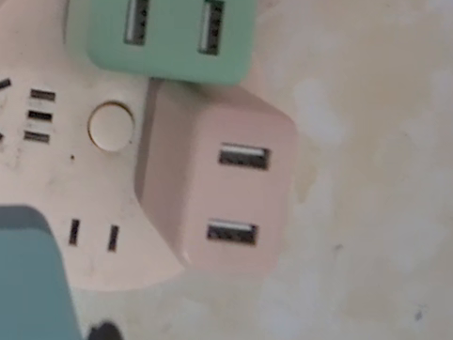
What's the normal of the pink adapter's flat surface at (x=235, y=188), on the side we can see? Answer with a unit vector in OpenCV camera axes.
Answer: (0.35, 0.32, -0.88)
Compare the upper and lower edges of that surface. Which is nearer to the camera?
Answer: The upper edge
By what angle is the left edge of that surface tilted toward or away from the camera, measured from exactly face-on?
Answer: 22 degrees toward the camera
